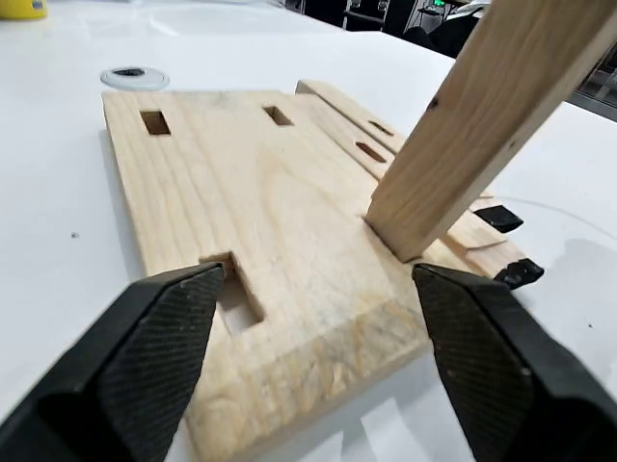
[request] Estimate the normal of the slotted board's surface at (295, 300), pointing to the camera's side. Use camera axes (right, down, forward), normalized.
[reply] [0.24, -0.70, -0.67]
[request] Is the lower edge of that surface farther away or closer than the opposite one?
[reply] Closer
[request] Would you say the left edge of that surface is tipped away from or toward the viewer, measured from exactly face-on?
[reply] Toward the viewer
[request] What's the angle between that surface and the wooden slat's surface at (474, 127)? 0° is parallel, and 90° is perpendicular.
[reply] 83°
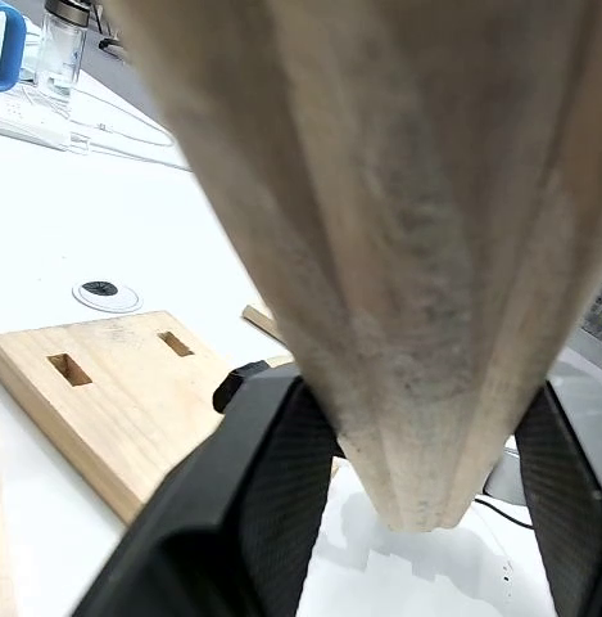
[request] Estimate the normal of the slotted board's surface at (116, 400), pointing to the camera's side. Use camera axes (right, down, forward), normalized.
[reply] [0.39, -0.81, -0.43]
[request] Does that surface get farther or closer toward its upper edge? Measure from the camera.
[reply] Farther
